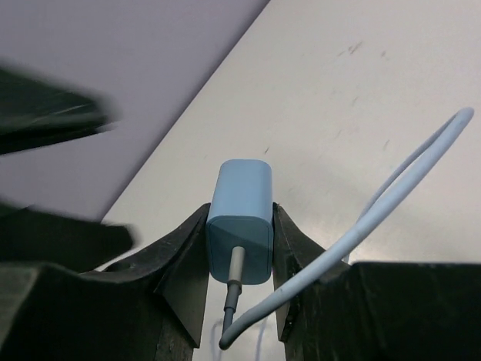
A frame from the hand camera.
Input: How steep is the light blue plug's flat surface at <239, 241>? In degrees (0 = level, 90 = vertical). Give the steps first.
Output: Normal (right, down, forward): x=-0.09, y=0.48, z=-0.87
Up: x=-0.46, y=-0.43, z=-0.78
Result: 59°
